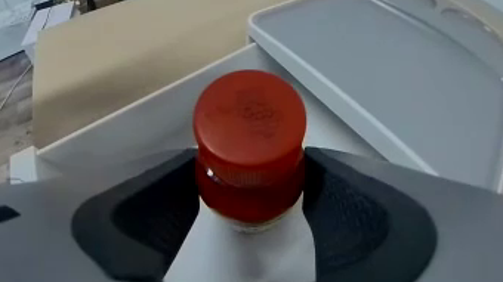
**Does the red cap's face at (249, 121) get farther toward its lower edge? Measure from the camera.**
No

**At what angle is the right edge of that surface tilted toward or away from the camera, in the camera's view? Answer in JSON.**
{"direction": "away", "degrees": 2}

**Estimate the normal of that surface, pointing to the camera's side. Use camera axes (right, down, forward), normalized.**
x=0.03, y=-0.23, z=-0.97

